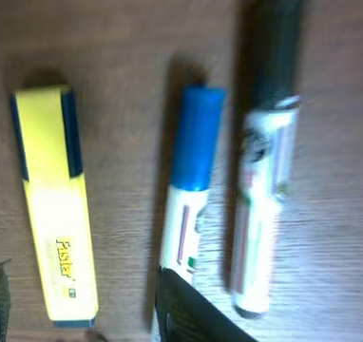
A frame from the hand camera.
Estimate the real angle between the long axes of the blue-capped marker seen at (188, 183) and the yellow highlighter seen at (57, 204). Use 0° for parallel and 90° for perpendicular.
4°

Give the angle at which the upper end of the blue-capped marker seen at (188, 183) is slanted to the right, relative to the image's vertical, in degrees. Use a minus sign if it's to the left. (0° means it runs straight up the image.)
8

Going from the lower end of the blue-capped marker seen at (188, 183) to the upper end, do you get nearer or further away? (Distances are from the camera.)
nearer

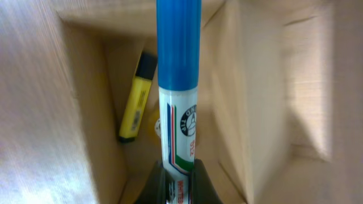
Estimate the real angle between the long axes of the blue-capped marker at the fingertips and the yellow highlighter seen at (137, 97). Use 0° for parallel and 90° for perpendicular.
19°

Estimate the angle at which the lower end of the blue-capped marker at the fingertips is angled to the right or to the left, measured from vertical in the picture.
0°

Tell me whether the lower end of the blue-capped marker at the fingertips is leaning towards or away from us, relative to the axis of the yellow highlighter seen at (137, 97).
away from us

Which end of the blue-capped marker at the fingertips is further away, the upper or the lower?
the lower end

